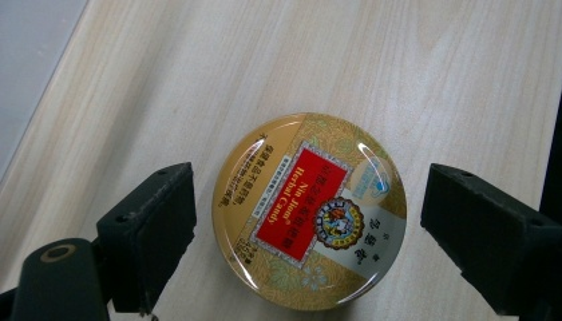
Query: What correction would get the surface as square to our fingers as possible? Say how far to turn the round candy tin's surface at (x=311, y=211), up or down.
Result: turn it 27 degrees down
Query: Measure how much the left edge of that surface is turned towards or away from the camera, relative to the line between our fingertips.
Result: 2 degrees towards
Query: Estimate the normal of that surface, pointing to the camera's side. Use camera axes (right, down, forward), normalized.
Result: x=0.02, y=-0.15, z=-0.99
